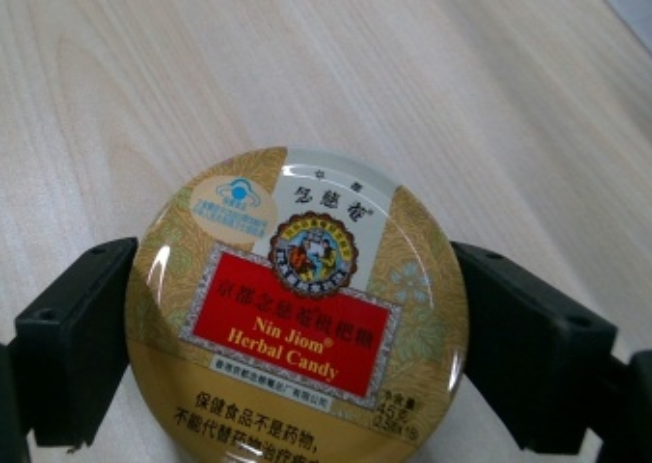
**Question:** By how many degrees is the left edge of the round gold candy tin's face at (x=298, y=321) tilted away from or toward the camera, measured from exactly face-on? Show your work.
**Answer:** Normal (right, down, forward): x=0.17, y=-0.21, z=-0.96
Result: Toward the camera by 6°.

